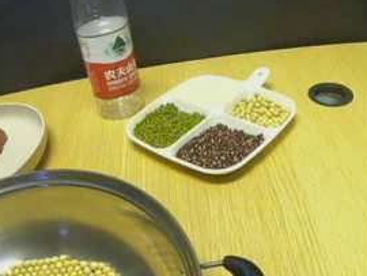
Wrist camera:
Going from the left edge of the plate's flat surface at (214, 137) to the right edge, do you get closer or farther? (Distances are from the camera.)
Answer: Closer
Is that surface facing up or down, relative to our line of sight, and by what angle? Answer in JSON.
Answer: {"direction": "up", "degrees": 51}
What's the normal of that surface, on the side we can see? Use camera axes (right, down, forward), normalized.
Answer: x=-0.19, y=-0.76, z=-0.62
